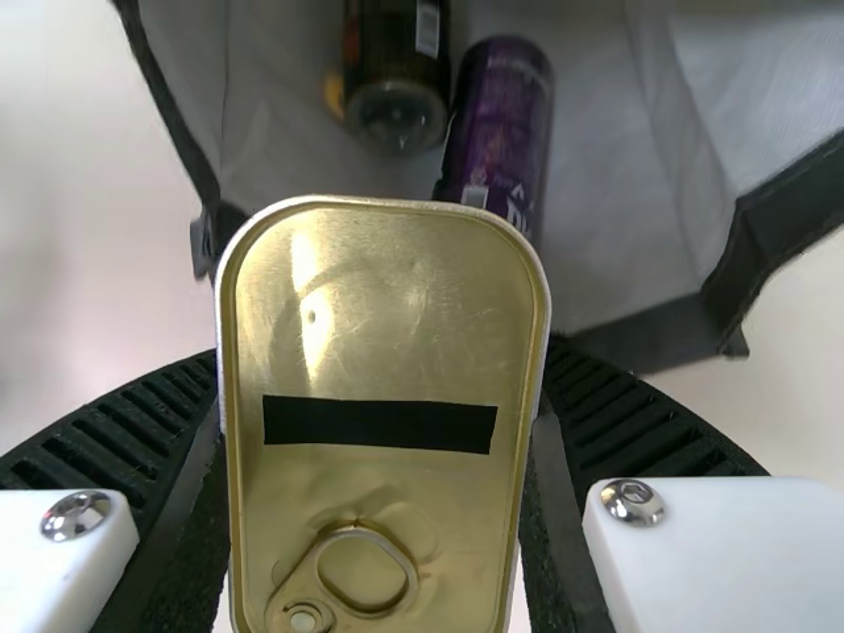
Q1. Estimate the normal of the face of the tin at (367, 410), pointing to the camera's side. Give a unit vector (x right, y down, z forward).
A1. [0.04, 0.15, -0.99]

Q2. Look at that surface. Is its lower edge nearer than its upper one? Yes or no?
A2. No

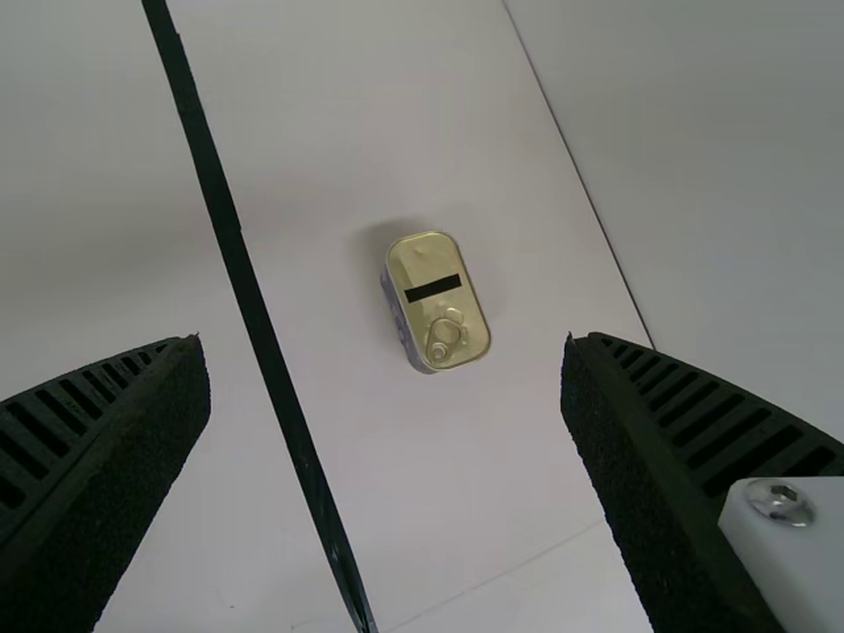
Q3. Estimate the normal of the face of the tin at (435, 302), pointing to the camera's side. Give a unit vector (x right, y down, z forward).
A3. [0.20, -0.20, -0.96]

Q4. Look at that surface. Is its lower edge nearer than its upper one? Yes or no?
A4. Yes

